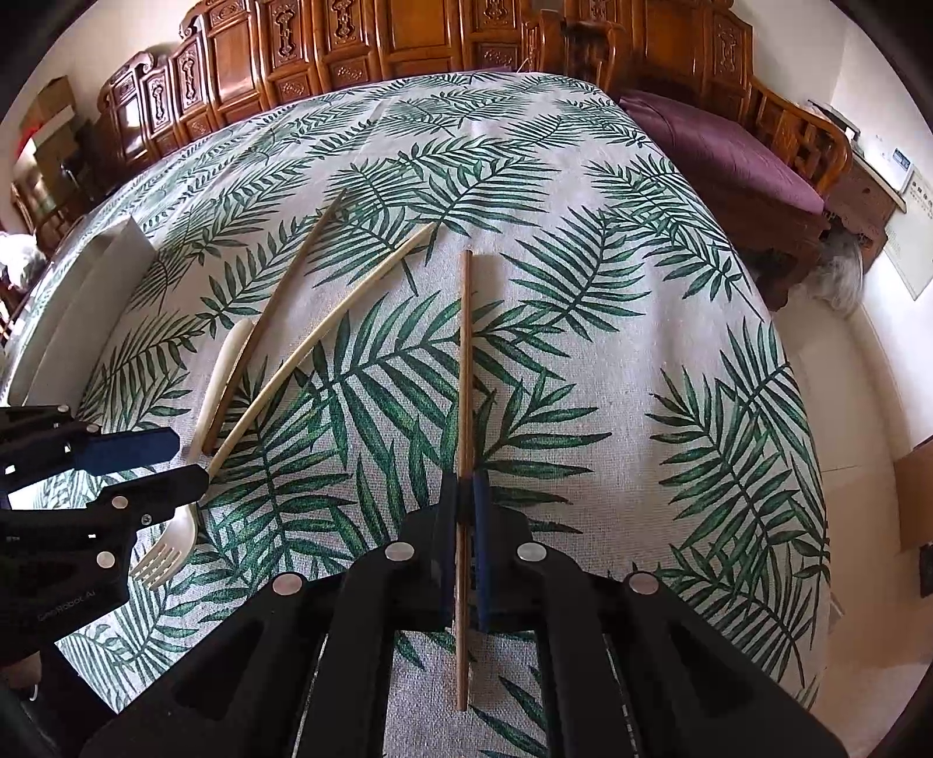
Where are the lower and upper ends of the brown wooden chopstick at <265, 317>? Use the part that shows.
<206, 454> and <345, 191>
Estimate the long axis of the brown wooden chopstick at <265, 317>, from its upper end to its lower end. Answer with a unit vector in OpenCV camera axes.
x=-0.15, y=0.86, z=-0.49
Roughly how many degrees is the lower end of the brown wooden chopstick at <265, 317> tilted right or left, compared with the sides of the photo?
28° left
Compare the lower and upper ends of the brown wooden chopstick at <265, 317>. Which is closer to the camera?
the lower end
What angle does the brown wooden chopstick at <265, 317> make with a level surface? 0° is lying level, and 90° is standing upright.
1°
